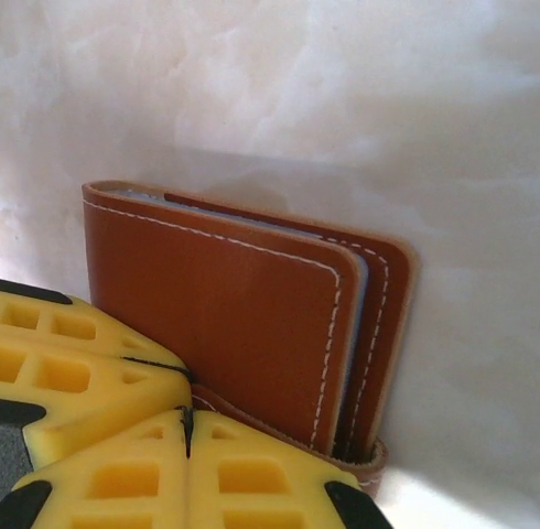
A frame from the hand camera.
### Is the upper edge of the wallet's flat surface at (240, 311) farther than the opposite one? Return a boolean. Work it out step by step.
Normal (right, down, forward): [-0.52, 0.24, -0.82]
Result: False

